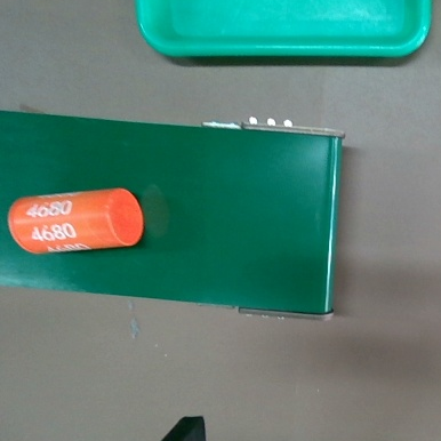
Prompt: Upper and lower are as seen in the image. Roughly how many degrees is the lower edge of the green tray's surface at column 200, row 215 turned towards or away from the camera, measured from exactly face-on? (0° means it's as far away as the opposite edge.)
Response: 5° away from the camera

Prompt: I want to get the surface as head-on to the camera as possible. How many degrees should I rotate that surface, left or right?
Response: turn it 22° right

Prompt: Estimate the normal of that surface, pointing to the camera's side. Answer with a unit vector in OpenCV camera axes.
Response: [-0.33, 0.09, -0.94]

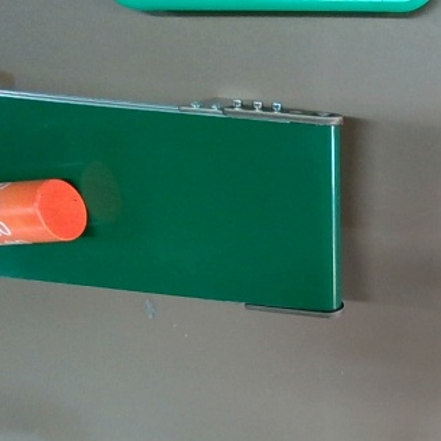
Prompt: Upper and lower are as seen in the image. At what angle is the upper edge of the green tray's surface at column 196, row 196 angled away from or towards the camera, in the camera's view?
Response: 17° towards the camera

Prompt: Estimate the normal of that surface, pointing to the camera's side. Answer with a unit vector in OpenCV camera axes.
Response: [-0.40, 0.30, -0.86]

